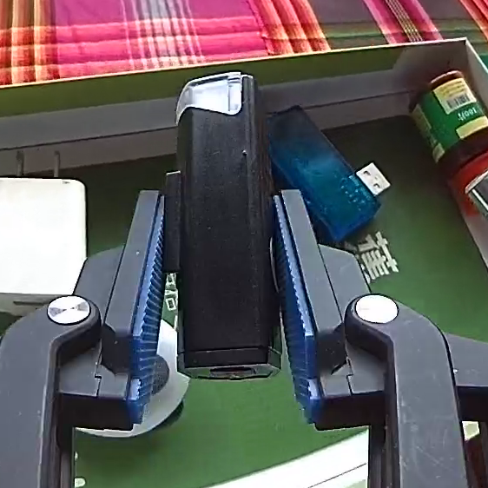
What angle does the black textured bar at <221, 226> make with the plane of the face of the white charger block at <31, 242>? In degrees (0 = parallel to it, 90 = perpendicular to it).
8 degrees
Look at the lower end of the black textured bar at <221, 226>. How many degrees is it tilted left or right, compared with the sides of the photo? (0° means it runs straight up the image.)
3 degrees right
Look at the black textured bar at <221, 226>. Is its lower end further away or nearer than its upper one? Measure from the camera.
nearer
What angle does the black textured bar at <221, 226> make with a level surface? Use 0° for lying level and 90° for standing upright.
7 degrees
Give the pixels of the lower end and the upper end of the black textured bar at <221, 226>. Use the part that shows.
<229, 379> and <214, 73>
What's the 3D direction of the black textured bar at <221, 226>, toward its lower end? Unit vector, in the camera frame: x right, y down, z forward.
x=0.06, y=0.96, z=-0.26
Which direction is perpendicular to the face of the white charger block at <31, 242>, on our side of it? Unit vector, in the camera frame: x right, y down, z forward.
x=0.24, y=-0.41, z=-0.88
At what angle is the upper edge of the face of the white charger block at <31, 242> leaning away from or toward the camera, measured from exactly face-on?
24 degrees away from the camera
